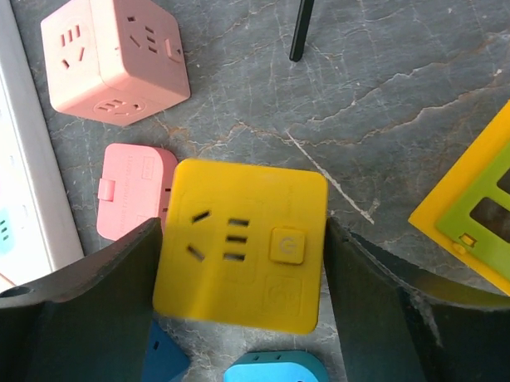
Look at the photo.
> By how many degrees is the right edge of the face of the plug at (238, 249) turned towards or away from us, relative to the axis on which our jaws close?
3 degrees towards
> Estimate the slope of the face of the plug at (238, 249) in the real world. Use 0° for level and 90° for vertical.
27 degrees
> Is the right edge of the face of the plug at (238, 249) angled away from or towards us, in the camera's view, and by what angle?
4 degrees towards
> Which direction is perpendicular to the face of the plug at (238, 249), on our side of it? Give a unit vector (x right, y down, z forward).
x=-0.03, y=-0.23, z=-0.97
